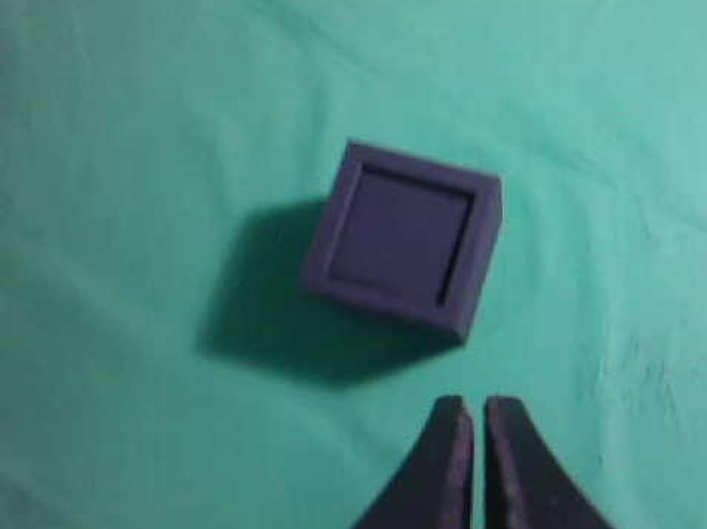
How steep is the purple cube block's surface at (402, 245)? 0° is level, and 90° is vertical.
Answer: 1°
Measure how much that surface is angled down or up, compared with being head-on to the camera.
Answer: Up by 16°
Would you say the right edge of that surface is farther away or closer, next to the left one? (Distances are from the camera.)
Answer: Closer
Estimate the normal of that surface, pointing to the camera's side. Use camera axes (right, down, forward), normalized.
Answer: [-0.24, -0.24, -0.94]
